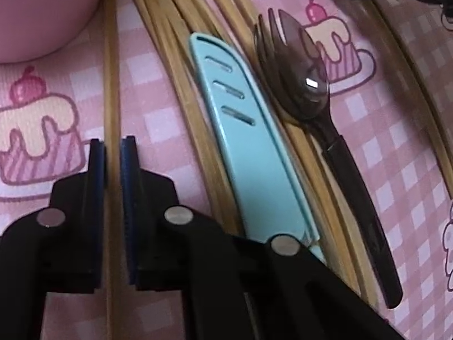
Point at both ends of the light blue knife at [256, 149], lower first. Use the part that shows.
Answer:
[298, 270] and [202, 29]
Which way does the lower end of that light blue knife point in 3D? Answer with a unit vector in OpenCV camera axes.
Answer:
x=0.37, y=0.93, z=0.03
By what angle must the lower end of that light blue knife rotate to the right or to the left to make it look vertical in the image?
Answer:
turn it left by 22°
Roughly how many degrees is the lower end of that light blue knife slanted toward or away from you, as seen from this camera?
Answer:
0°
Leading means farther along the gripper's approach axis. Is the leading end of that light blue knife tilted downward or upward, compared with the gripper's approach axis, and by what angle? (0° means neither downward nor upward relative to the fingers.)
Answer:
up by 51°
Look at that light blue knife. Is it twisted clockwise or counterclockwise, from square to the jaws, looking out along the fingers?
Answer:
CCW
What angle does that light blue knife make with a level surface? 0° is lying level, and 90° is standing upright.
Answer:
3°
